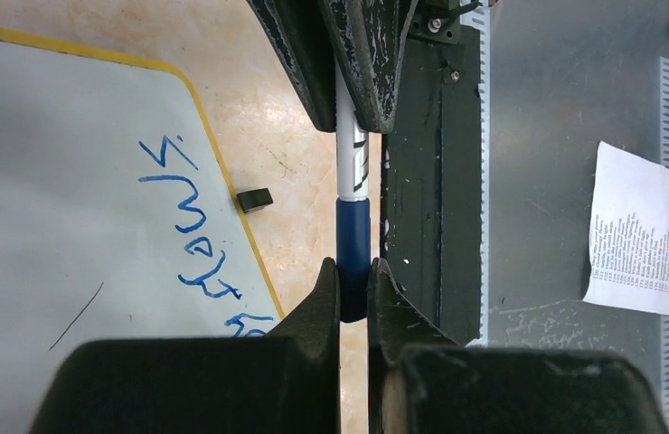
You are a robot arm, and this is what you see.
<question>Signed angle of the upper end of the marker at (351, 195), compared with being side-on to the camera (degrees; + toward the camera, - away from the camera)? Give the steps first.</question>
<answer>Ends: upper (346, 64); lower (356, 322)
Axis, lower to upper (right, down, forward): x=-0.05, y=-0.95, z=-0.29
Result: 16</answer>
